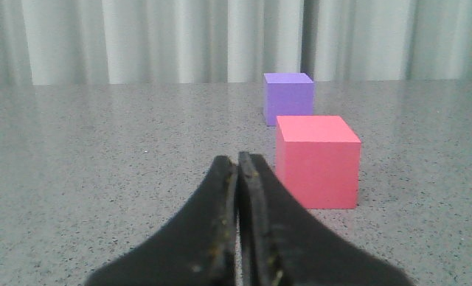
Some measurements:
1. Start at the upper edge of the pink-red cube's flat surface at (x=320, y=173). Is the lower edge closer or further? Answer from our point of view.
further
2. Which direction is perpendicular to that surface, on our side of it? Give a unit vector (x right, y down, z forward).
[-0.03, 0.43, -0.90]
